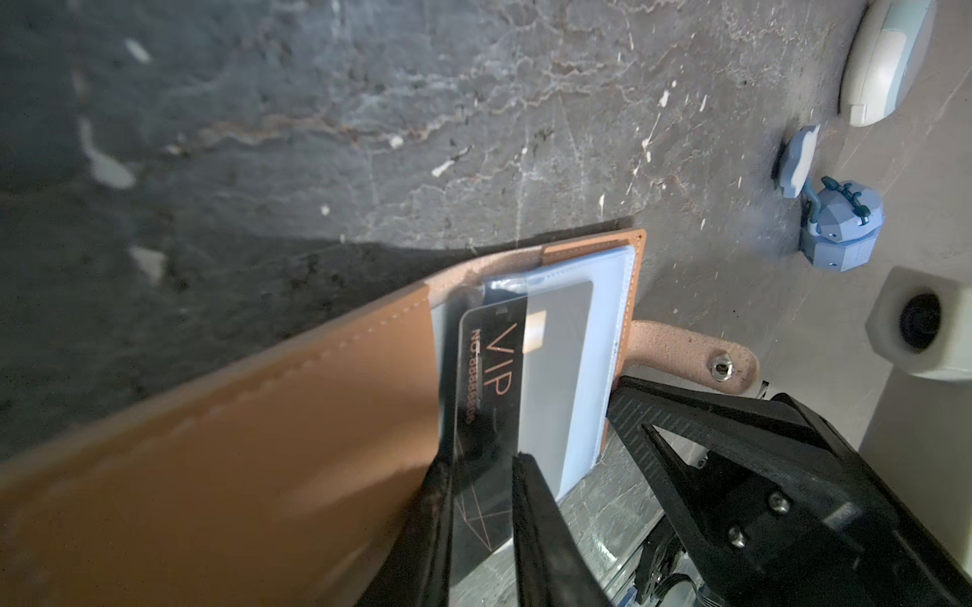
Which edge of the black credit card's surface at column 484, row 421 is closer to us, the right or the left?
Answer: The left edge.
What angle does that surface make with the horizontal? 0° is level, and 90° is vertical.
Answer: 2 degrees.
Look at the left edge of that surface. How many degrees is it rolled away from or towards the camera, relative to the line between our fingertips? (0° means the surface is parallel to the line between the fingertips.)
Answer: 39 degrees towards the camera.
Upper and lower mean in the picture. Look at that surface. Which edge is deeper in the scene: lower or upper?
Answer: The lower edge.
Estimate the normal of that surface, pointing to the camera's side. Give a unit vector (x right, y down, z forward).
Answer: (0.64, 0.28, -0.71)
